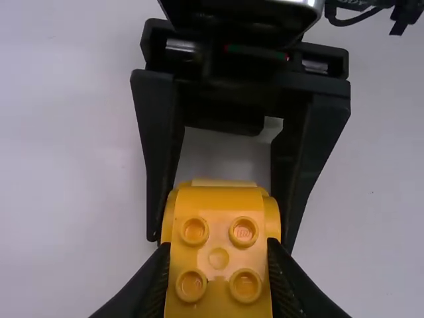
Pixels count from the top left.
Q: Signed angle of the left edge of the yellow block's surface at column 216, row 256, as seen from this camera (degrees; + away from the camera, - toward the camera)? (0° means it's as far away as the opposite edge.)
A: -1
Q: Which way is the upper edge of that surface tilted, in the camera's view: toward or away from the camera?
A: away
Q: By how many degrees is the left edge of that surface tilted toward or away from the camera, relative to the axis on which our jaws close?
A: 1 degree toward
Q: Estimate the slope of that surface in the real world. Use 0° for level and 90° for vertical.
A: 3 degrees
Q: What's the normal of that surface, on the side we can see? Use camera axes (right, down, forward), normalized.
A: [0.00, -0.51, -0.86]
